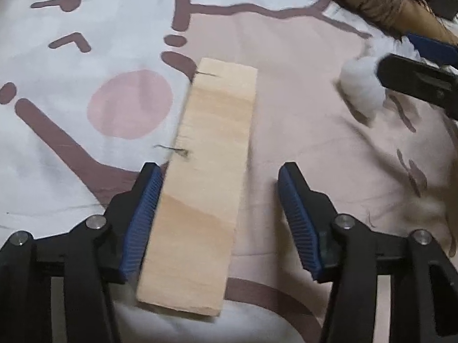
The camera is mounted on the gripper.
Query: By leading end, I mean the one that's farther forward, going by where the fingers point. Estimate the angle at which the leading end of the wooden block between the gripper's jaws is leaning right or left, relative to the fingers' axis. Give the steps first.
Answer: Ends: upper 228,62; lower 177,310
Axis, lower to upper (right, down, forward): (0.14, -0.91, 0.40)
Fingers: (-0.05, -0.51, 0.86)
Result: 12 degrees right.
